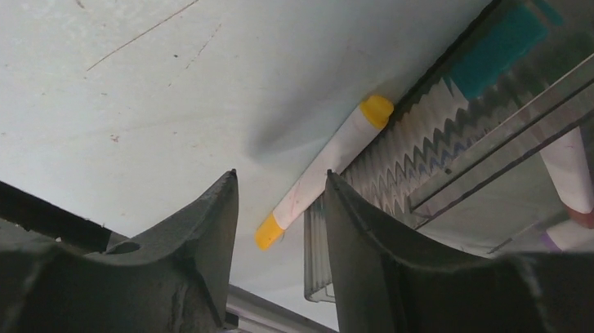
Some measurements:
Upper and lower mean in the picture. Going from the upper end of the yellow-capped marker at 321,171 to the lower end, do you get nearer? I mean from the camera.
nope
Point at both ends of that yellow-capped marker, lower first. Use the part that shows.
257,245 and 384,96
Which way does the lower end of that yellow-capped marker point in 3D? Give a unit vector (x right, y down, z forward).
(-0.43, 0.57, 0.70)
